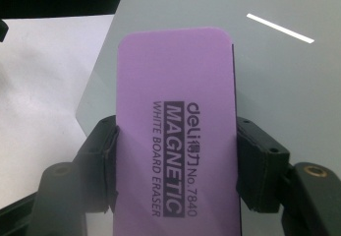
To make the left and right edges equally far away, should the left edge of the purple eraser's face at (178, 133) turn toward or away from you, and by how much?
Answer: turn it toward me by 1°
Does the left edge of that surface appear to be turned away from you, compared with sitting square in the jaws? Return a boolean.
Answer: true
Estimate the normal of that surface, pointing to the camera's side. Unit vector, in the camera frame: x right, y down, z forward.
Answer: x=-0.06, y=-0.15, z=-0.99
